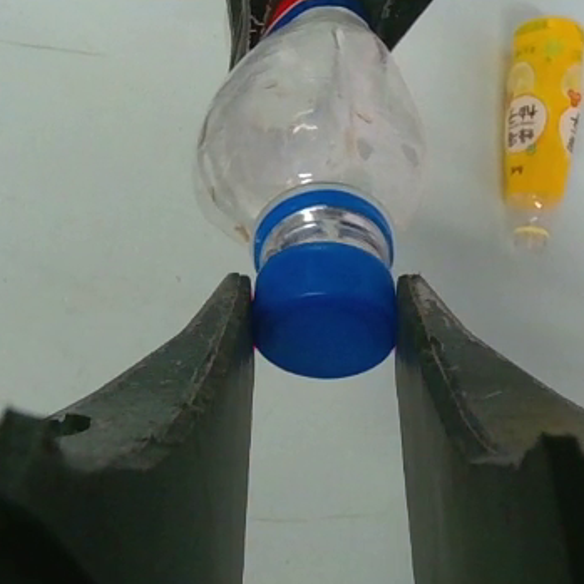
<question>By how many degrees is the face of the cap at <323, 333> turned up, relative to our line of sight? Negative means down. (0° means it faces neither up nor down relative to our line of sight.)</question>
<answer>-42</answer>
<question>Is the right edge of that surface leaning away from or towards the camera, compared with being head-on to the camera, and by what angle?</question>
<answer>towards by 2°</answer>
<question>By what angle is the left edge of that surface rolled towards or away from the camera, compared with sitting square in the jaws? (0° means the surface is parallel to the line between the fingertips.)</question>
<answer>away by 1°</answer>
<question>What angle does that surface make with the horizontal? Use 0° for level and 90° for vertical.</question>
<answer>58°</answer>
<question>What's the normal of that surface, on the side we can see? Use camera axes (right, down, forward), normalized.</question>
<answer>(-0.06, 0.63, -0.77)</answer>
